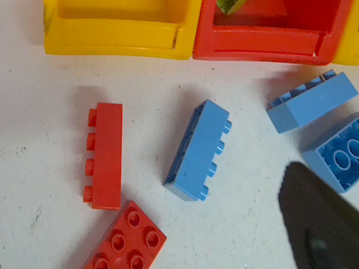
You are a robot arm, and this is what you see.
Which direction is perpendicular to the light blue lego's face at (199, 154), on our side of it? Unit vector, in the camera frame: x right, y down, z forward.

x=0.26, y=-0.15, z=-0.95

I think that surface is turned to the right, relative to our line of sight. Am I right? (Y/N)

Y

